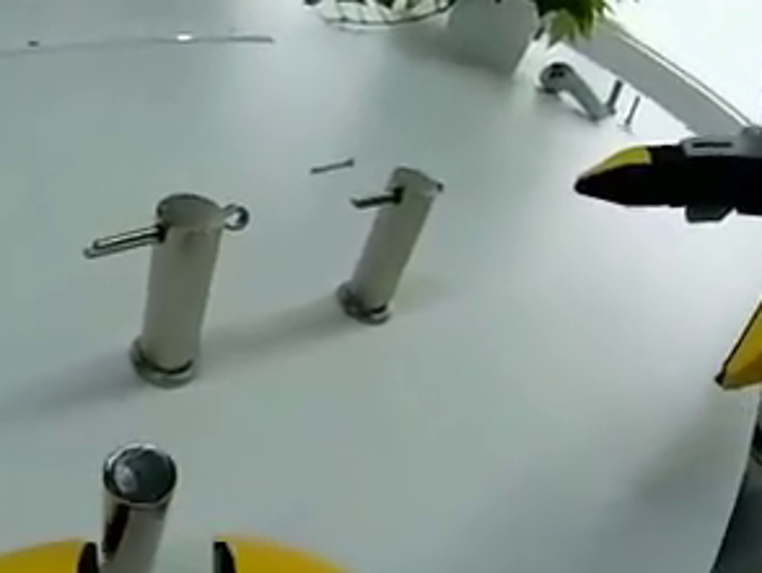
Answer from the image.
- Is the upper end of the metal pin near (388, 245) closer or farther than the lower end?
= Closer
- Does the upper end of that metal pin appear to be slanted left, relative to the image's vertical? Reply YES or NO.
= NO
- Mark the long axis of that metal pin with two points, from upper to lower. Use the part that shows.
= (418, 170) and (356, 319)
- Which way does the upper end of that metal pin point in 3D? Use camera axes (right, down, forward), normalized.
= [0.34, -0.73, -0.59]
